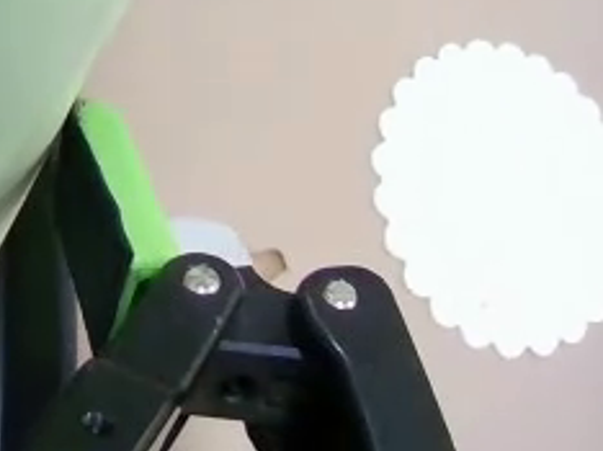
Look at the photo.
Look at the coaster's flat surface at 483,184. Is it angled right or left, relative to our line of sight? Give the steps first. Normal (right, down, forward): [0.38, -0.36, -0.85]
Result: Right.
